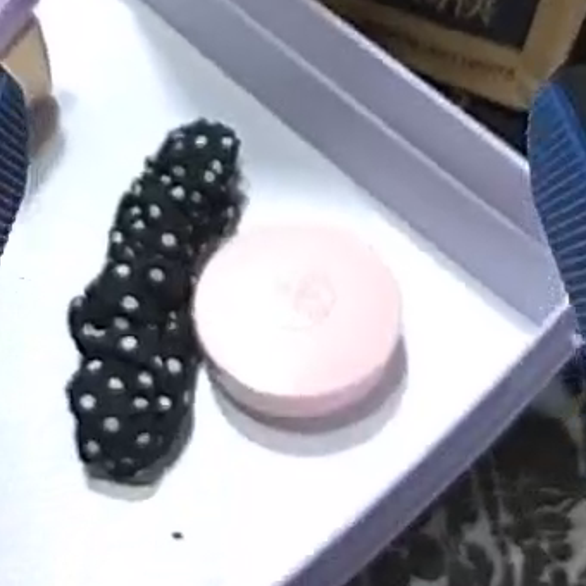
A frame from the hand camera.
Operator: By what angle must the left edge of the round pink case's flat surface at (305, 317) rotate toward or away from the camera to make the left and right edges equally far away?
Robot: Turn it away from the camera by 1 deg
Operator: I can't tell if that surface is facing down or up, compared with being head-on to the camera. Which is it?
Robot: Up
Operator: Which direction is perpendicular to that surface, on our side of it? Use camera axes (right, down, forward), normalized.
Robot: [0.01, -0.39, -0.92]
